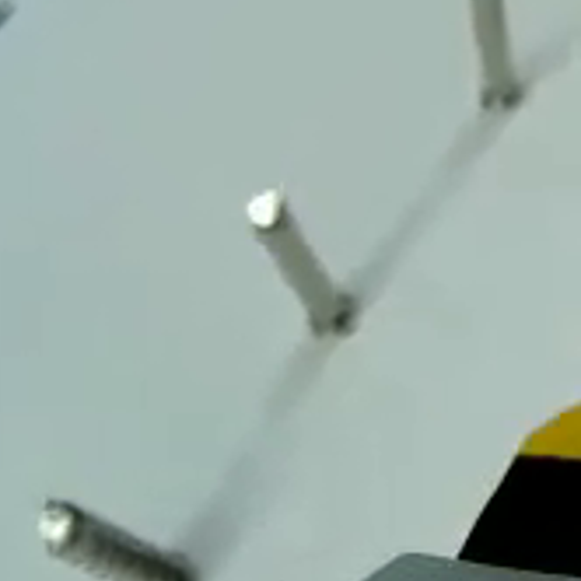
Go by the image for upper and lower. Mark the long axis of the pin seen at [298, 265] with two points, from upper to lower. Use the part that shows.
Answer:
[256, 197] and [344, 330]
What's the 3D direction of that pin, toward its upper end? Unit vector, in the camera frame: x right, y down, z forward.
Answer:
x=-0.37, y=-0.50, z=-0.78
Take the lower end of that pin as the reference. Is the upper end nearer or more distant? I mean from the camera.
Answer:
nearer
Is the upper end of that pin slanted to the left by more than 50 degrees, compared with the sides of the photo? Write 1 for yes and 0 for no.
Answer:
0
